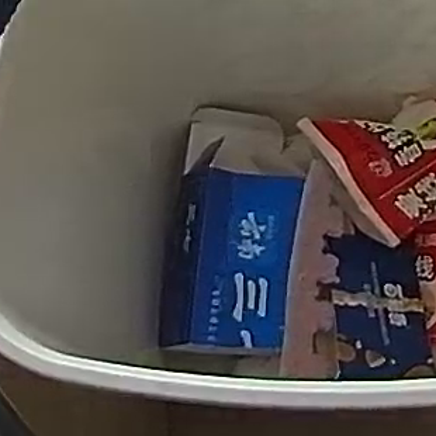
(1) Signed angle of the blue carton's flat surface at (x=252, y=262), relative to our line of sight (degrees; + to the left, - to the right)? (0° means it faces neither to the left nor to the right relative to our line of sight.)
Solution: 10
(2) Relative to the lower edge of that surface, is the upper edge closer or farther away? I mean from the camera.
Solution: farther away
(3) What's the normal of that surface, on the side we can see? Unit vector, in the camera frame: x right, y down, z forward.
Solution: (-0.19, -0.26, -0.95)
